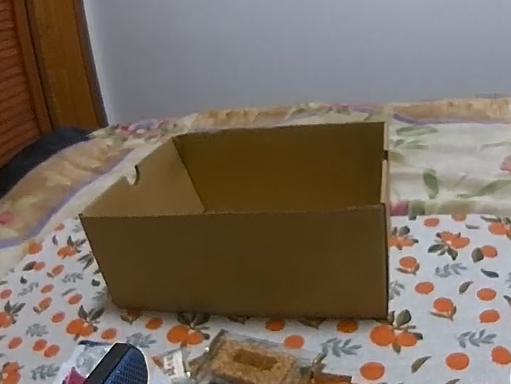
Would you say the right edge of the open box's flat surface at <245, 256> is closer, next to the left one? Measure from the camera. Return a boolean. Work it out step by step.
Normal (right, down, forward): [-0.25, 0.48, -0.84]
Result: True
